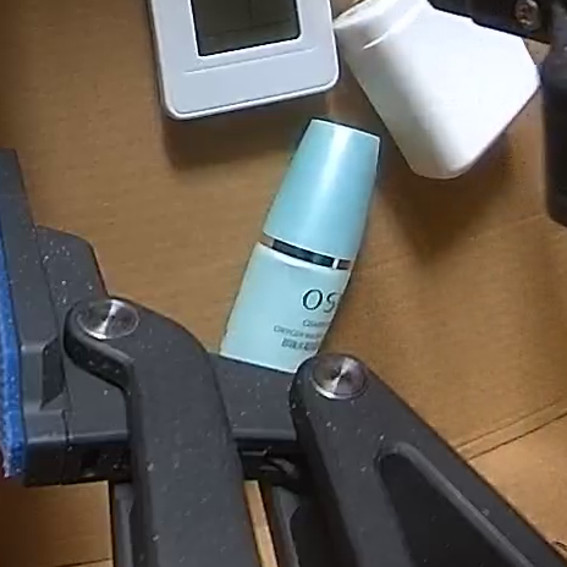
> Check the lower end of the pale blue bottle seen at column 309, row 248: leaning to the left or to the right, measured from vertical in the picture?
Left
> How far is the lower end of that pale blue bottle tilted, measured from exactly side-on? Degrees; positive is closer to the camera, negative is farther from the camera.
-2
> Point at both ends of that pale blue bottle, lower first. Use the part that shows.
column 263, row 369 and column 347, row 125
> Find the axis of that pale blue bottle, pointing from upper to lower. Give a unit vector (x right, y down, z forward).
(-0.32, 0.94, 0.08)
